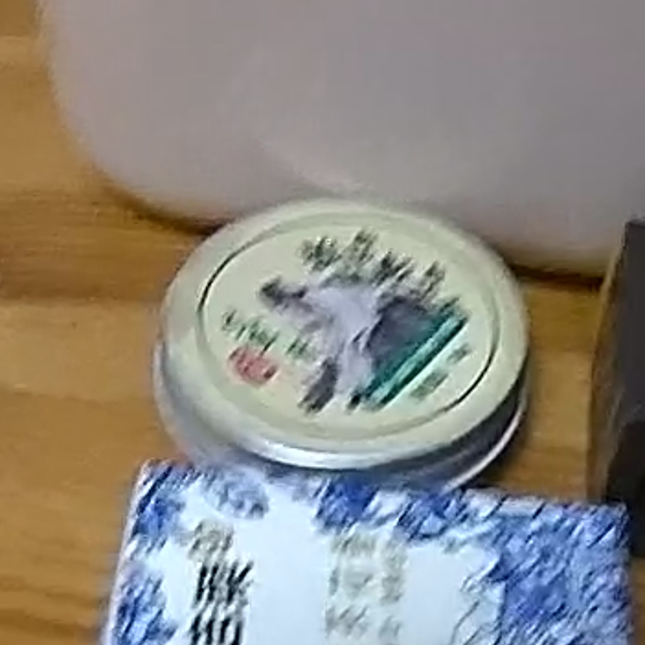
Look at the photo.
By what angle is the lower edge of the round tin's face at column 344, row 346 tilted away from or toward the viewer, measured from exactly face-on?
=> 42 degrees toward.
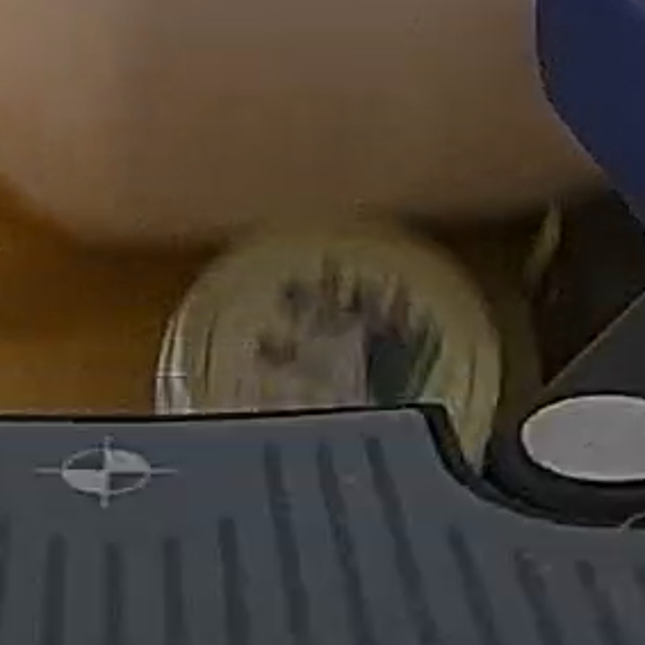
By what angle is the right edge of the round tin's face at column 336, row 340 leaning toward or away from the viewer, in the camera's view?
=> 8 degrees away.
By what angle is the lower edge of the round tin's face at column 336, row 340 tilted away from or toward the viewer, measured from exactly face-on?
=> 21 degrees toward.
